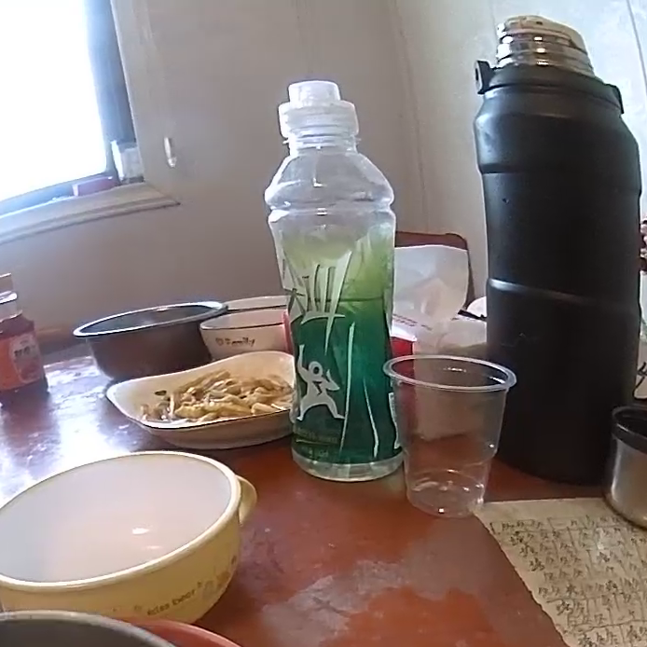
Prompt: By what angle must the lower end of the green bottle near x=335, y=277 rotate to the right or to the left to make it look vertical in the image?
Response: turn it 5° left

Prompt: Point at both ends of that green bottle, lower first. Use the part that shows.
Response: x=347, y=479 and x=309, y=81

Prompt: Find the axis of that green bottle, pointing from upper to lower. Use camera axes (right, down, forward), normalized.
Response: [0.06, 1.00, 0.08]

